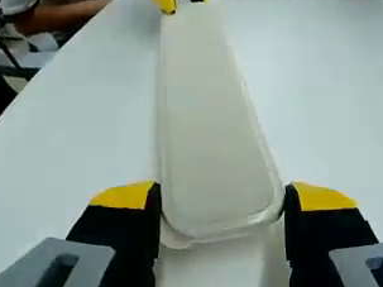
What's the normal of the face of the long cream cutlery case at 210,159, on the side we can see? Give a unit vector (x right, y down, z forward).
(-0.13, -0.58, -0.80)
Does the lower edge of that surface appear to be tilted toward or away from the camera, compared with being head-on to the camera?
Toward the camera.
